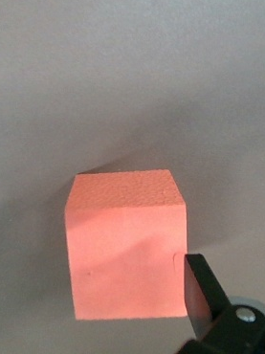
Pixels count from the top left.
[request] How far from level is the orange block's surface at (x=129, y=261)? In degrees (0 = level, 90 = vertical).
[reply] 3°
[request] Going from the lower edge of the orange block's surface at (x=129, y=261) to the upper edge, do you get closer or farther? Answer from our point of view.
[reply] Closer
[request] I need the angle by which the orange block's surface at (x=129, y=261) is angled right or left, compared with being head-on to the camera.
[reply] 0°
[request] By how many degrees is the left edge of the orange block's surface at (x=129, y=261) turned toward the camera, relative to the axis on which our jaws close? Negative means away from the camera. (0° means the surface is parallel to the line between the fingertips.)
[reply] -4
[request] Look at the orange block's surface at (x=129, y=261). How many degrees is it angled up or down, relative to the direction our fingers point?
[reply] Down by 3°
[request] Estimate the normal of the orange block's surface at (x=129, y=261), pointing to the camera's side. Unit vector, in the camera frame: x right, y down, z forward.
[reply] x=0.01, y=0.31, z=-0.95
